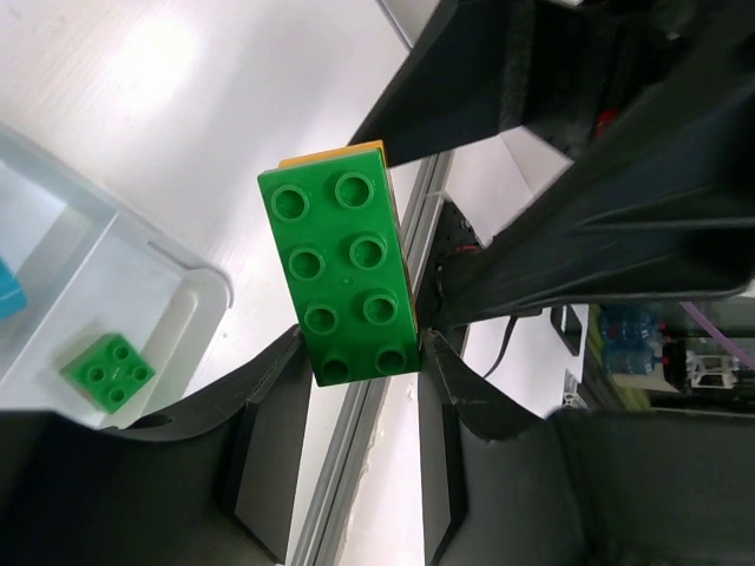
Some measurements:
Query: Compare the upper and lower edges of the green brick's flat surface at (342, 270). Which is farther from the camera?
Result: lower
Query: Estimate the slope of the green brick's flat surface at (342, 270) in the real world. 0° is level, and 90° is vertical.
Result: 54°
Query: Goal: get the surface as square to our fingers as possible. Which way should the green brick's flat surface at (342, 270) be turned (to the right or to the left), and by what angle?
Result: turn it left by 2°
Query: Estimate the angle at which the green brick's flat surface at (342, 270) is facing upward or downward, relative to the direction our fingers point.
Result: up by 31°
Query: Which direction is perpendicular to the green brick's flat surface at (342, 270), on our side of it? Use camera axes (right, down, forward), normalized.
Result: x=0.02, y=0.33, z=-0.94
